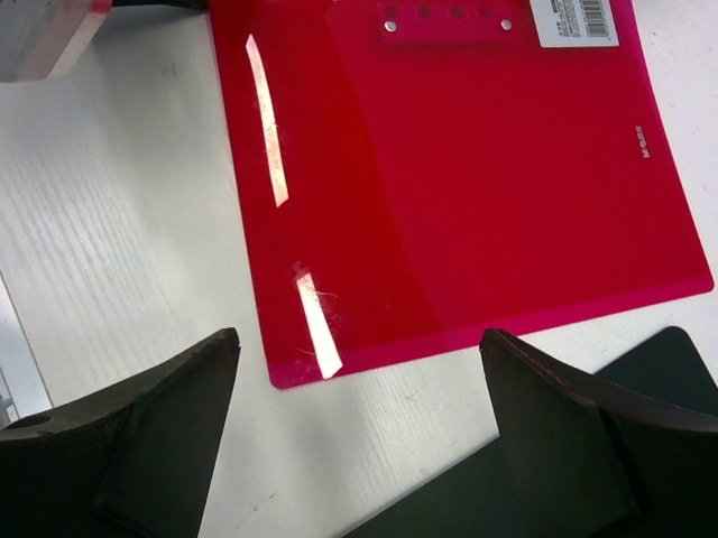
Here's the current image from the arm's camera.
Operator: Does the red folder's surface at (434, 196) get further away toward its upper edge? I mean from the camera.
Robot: Yes.
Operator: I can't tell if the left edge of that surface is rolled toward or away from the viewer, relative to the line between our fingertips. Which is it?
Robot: Toward.
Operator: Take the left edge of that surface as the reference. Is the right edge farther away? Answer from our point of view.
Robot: Yes.
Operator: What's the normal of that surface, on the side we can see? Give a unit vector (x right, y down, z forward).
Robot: (0.21, -0.23, -0.95)
